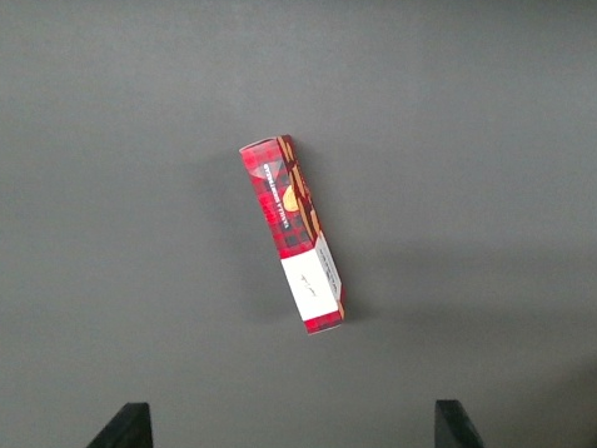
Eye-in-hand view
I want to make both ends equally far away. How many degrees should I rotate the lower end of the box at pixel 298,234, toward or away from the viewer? turn it 5 deg toward the viewer
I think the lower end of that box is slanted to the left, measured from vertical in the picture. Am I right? no
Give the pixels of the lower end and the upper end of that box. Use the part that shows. 331,327 and 264,139
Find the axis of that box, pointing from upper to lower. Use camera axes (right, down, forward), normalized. [0.33, 0.94, 0.07]
